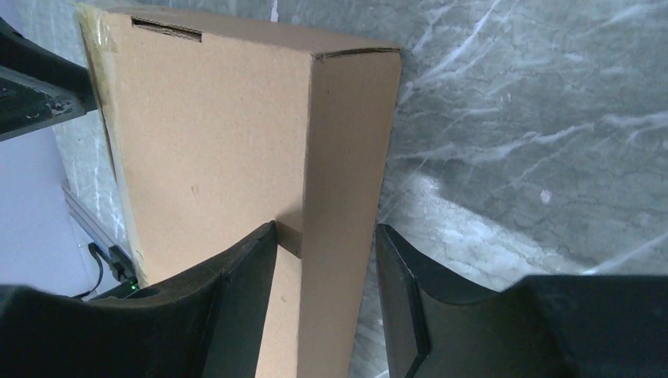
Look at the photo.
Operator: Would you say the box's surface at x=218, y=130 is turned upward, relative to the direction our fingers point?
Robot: yes
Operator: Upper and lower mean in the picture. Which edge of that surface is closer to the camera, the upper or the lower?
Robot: upper
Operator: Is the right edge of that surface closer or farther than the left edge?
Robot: closer
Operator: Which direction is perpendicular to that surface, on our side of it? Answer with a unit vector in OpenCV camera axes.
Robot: x=-0.61, y=0.32, z=-0.72
